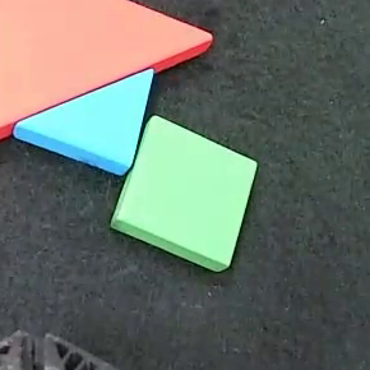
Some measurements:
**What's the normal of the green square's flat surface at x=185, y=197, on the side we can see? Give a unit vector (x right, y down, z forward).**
(0.38, -0.37, -0.84)

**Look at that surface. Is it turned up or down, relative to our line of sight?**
Up

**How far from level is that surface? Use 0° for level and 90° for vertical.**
3°

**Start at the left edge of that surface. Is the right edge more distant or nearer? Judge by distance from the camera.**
More distant

